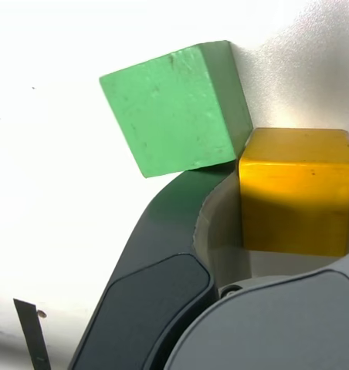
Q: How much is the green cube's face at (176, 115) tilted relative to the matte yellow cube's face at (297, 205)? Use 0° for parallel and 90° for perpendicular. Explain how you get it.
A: Normal (right, down, forward): (-0.39, 0.42, -0.82)
Other normal: (-0.37, 0.43, -0.82)
Result: 1 degree
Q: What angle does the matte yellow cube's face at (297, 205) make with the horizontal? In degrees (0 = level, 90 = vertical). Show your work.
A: Normal (right, down, forward): (-0.37, 0.43, -0.82)
Up: (-0.37, 0.46, -0.81)
Result: 2 degrees
